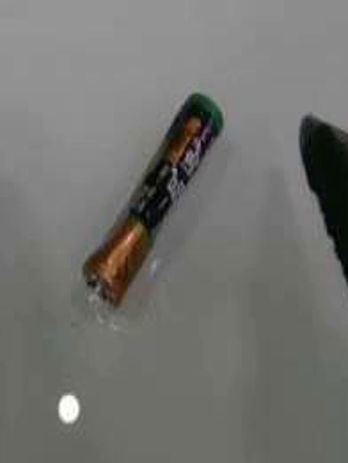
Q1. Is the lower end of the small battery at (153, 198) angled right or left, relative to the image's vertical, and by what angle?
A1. 31 degrees left

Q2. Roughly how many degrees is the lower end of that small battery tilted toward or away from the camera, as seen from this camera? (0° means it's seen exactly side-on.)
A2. 24 degrees toward

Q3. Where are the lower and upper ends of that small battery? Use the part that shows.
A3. (95, 295) and (212, 100)

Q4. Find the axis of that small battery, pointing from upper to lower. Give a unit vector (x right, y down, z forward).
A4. [-0.56, 0.73, -0.39]

